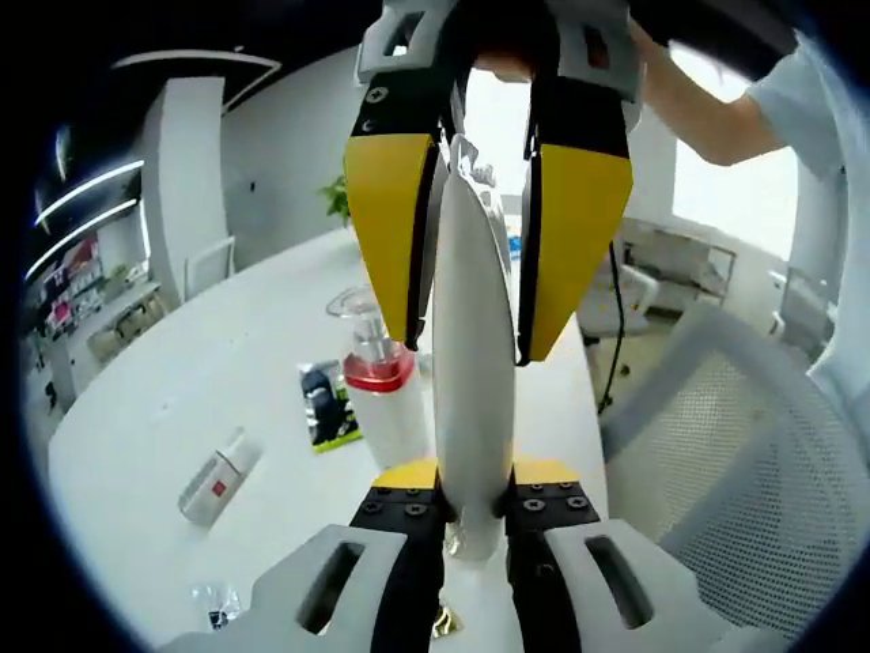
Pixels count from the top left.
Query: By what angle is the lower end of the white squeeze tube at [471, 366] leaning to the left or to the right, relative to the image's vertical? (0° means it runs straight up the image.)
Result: right by 2°
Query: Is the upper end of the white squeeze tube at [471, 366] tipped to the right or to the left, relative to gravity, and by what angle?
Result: left by 2°
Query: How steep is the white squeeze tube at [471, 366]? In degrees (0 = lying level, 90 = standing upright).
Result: 78°
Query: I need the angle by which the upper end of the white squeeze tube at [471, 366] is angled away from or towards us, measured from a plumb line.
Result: away by 12°
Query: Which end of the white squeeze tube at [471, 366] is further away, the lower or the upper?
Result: lower
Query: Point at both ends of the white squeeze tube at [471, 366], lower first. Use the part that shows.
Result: [476, 562] and [464, 169]
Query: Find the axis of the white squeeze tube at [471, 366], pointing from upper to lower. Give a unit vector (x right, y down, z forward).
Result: [0.07, 0.96, 0.29]
